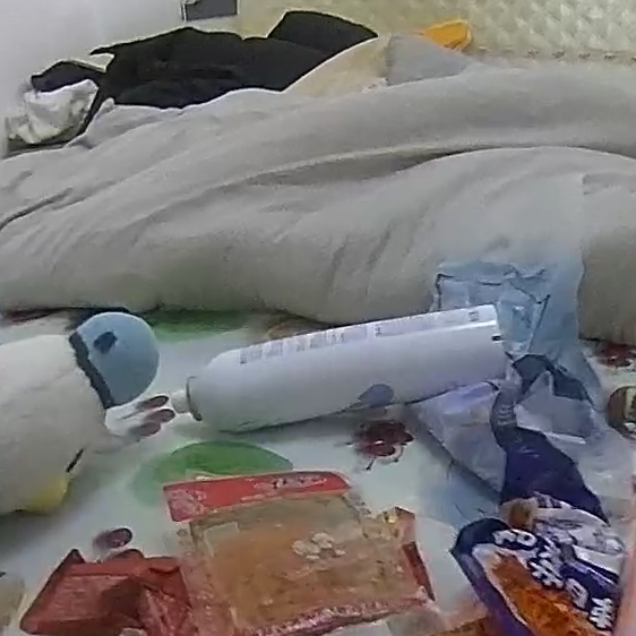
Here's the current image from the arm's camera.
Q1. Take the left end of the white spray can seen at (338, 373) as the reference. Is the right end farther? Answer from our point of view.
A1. No.

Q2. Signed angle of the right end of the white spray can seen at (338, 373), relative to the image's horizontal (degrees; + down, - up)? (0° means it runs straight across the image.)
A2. -12

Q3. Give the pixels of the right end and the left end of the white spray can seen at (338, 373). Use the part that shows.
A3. (504, 341) and (174, 411)

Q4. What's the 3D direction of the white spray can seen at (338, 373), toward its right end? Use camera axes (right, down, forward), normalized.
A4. x=0.97, y=-0.21, z=-0.16

